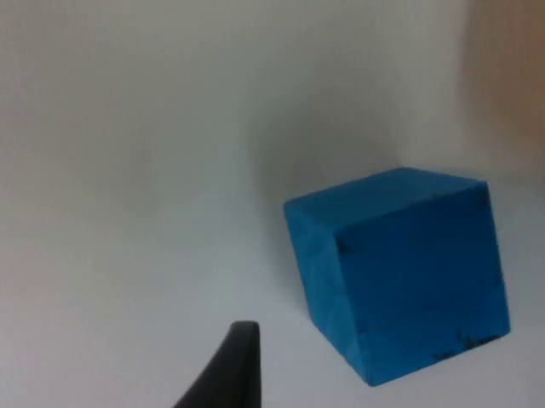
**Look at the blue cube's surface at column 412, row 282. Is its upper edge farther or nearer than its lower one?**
Nearer.

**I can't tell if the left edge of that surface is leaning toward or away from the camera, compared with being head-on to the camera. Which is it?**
Toward the camera.

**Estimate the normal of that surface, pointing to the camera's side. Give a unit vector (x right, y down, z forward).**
[0.24, 0.10, -0.96]

